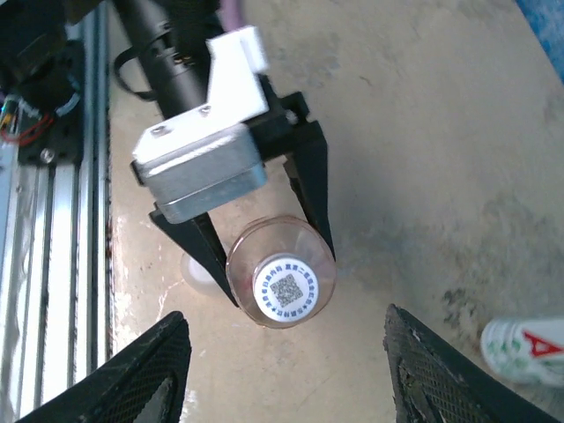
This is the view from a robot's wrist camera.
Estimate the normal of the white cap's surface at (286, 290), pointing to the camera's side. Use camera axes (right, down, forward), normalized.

(0.04, -0.02, -1.00)

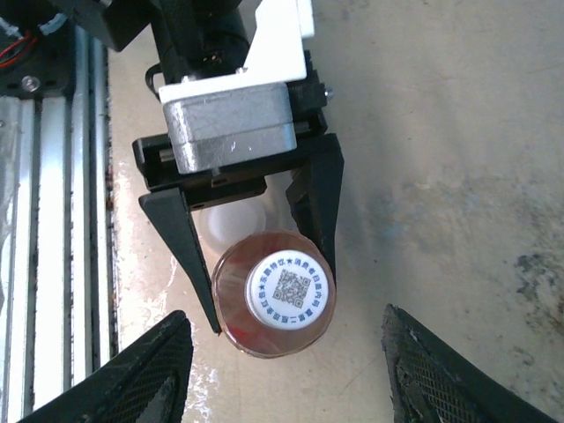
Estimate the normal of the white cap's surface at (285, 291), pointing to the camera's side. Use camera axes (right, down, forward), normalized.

(0.12, -0.22, -0.97)

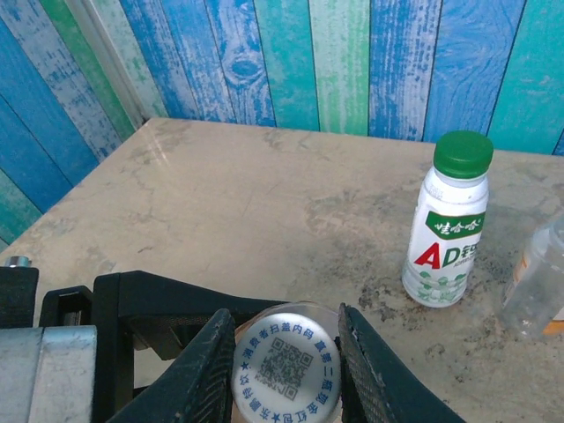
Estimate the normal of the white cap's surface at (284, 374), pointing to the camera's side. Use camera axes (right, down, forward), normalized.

(-0.06, -0.53, -0.84)

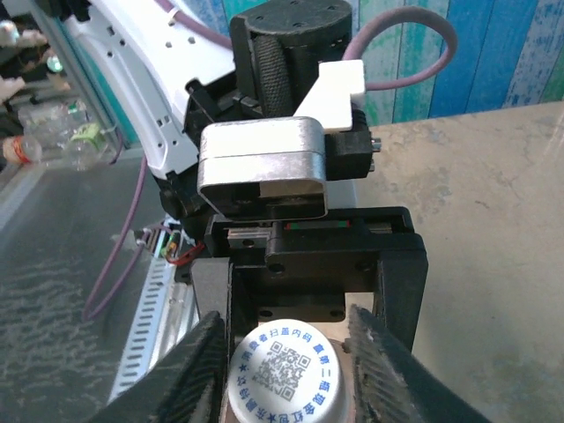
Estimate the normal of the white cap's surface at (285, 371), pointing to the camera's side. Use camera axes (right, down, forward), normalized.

(-0.14, -0.68, -0.72)

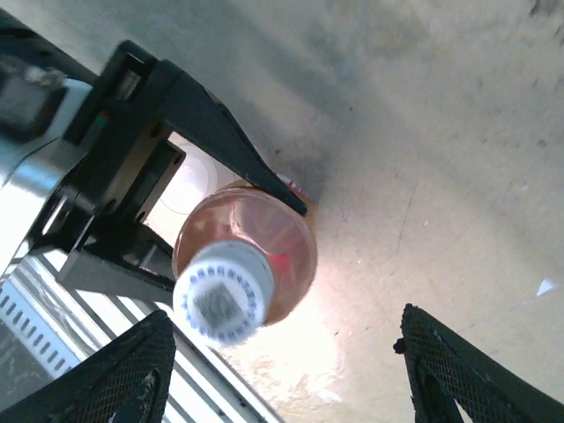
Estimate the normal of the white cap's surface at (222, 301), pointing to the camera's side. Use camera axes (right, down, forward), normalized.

(-0.03, 0.12, -0.99)

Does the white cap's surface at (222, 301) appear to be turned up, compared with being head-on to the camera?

no

